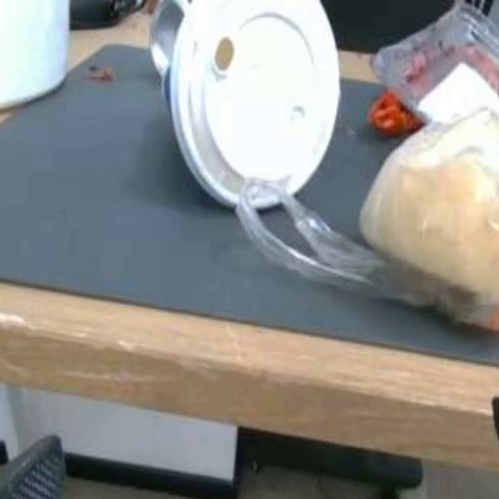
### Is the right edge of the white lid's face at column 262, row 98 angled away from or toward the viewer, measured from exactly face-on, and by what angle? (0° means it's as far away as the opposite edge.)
away by 21 deg

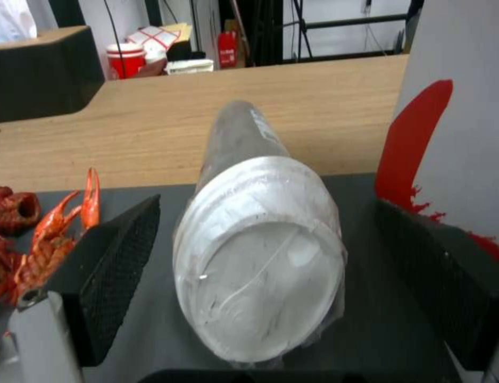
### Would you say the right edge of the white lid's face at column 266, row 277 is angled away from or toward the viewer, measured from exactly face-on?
away

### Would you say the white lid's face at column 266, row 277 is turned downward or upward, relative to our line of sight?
down

